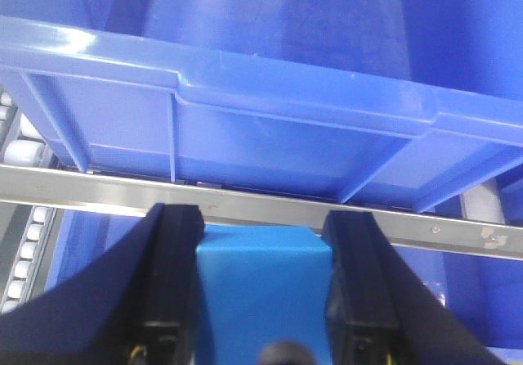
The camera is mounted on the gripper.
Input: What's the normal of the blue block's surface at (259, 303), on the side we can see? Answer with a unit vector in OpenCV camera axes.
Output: [0.08, 0.18, -0.98]
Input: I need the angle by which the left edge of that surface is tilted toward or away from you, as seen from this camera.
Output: 5 degrees toward.
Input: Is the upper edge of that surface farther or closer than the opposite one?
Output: Closer.
